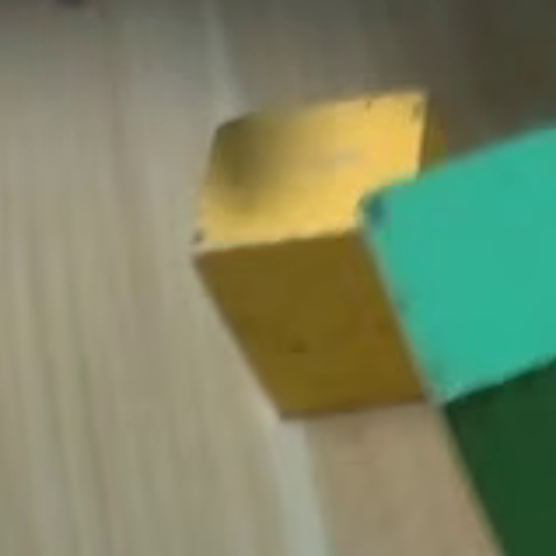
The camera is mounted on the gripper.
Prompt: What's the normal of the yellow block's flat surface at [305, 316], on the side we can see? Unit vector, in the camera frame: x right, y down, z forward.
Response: (-0.14, 0.56, -0.82)

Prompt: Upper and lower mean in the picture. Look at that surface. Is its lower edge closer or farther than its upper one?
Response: farther

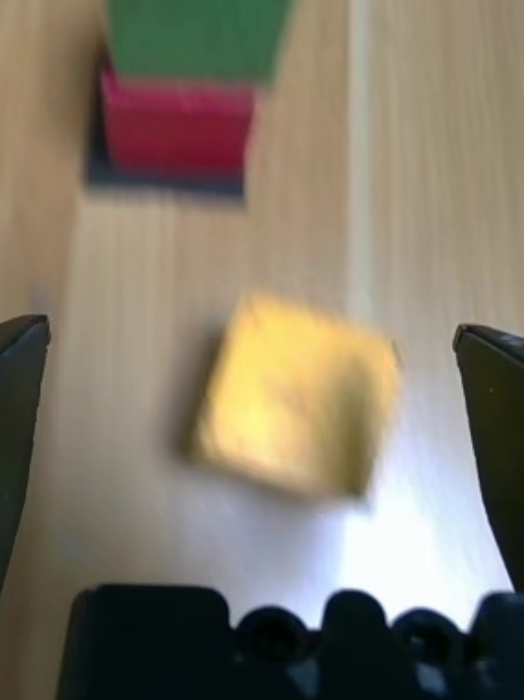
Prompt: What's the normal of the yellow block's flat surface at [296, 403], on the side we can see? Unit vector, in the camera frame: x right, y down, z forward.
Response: (0.11, -0.30, -0.95)

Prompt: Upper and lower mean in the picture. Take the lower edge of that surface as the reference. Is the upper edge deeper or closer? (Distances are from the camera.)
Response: deeper

